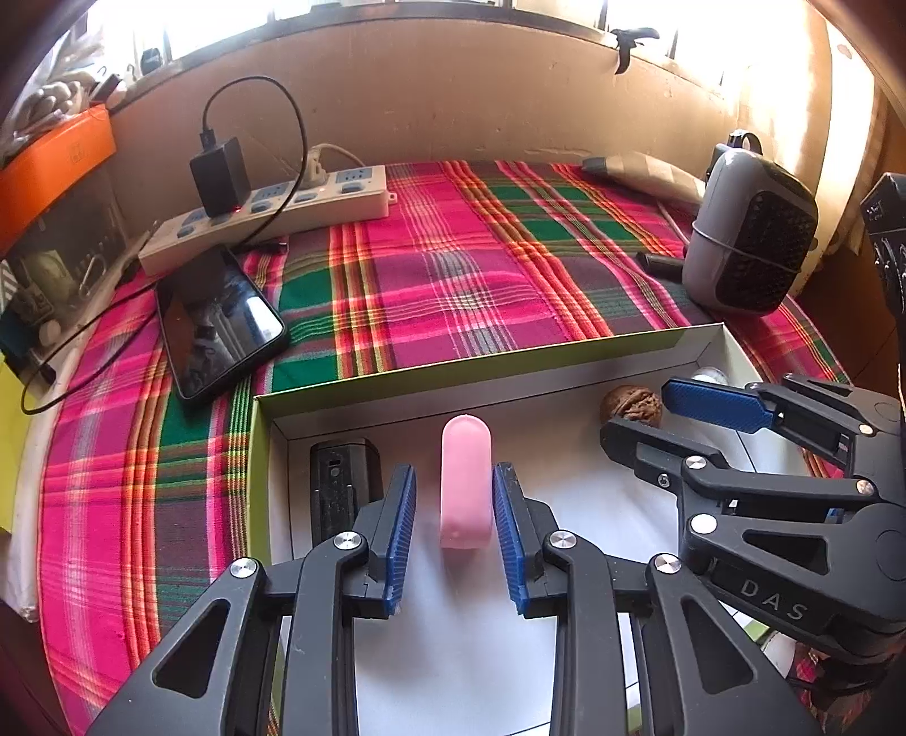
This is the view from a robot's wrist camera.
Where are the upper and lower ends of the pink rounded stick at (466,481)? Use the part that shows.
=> (466,414) and (466,548)
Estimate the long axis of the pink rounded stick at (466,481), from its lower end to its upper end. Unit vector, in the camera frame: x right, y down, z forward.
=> x=0.01, y=-0.87, z=0.49
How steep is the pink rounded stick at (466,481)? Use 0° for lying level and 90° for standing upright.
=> 9 degrees
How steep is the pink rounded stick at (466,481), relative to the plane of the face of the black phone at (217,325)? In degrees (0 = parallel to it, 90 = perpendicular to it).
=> 7 degrees
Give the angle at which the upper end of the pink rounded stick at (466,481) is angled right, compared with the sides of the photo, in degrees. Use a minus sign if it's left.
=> 0
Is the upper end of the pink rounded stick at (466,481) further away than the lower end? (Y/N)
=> Y
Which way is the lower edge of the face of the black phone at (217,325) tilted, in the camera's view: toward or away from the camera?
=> toward the camera
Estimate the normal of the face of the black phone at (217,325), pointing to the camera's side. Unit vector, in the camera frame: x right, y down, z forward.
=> x=0.04, y=-0.60, z=-0.80
